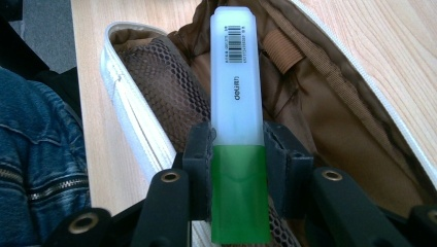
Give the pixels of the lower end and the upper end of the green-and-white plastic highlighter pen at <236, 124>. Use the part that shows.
<242, 243> and <229, 6>
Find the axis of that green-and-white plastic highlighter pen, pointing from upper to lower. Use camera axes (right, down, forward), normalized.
[0.03, 0.96, -0.29]
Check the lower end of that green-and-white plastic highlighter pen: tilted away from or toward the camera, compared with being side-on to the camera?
Toward.
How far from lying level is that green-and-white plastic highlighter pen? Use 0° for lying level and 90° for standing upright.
0°.
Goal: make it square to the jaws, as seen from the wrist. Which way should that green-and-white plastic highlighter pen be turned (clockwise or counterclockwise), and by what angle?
Turn it clockwise by 2°.
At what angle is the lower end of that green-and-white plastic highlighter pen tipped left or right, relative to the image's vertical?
Right by 3°.
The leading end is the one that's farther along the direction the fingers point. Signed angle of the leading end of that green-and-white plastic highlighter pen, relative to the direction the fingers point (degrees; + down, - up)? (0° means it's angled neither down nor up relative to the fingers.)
-55
